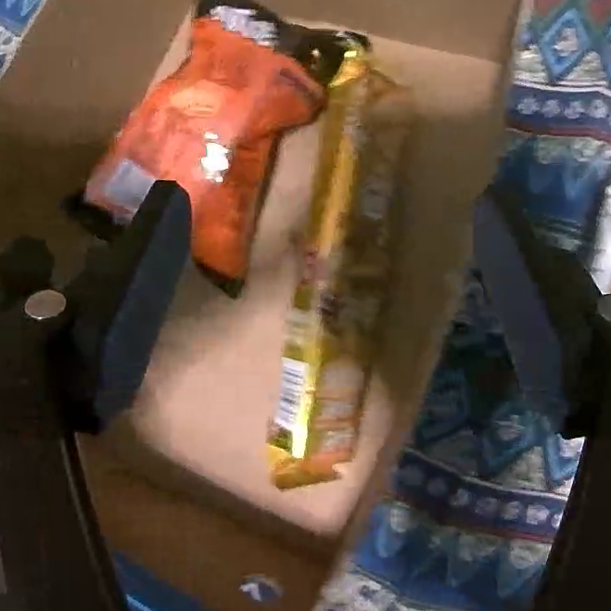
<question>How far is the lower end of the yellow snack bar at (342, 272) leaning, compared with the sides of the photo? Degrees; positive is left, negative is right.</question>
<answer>9</answer>
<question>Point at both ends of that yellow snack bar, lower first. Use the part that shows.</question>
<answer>(304, 492) and (375, 46)</answer>
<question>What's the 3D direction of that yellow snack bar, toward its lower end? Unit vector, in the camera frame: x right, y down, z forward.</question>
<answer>(-0.17, 0.99, 0.00)</answer>
